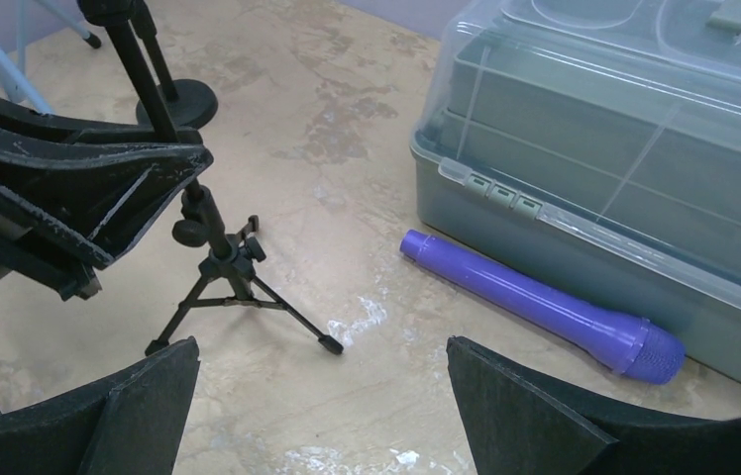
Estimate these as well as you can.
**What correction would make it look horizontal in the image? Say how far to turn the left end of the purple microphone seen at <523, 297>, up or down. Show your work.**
Ends: left <403, 239>; right <678, 371>
Result: Turn it 26 degrees down

